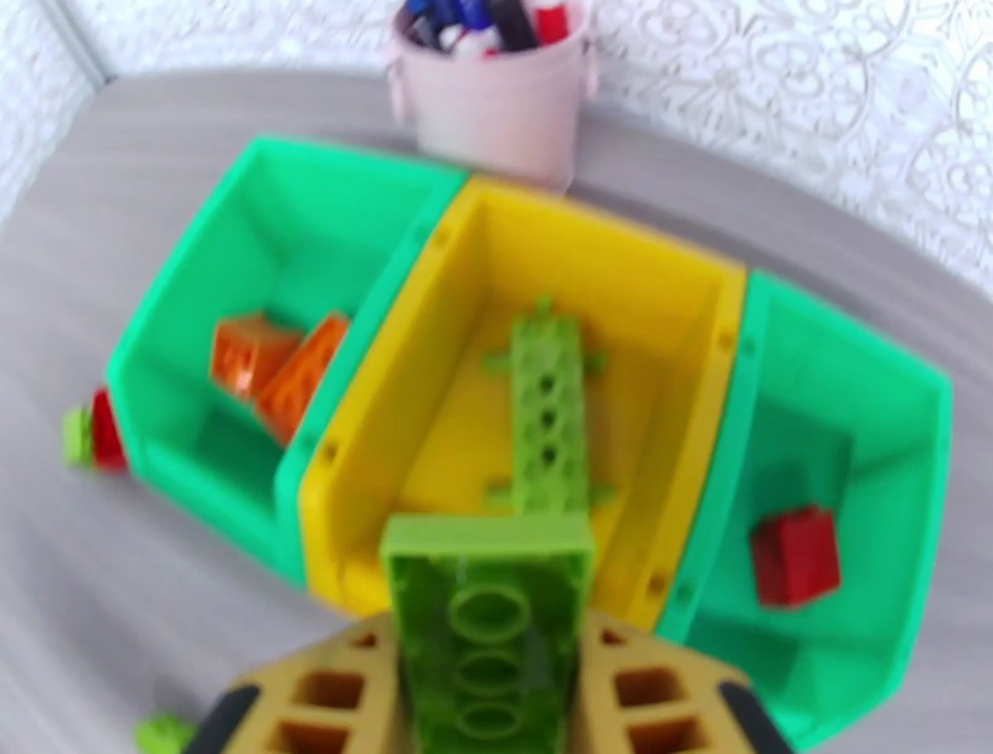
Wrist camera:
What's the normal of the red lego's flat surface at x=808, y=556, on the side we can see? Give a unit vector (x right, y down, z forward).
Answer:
[-0.03, -0.33, -0.94]
